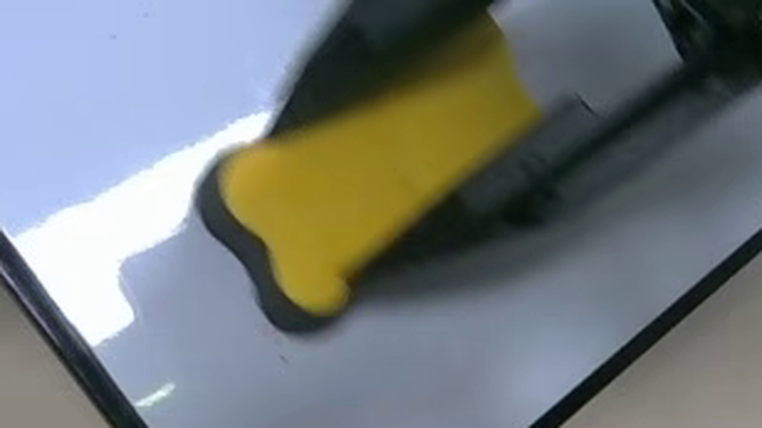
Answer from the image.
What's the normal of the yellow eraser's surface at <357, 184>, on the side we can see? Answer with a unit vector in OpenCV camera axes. x=0.25, y=-0.18, z=-0.95
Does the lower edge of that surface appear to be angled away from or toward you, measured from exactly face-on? toward
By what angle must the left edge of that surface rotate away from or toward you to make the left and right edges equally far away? turn it away from me by 13 deg
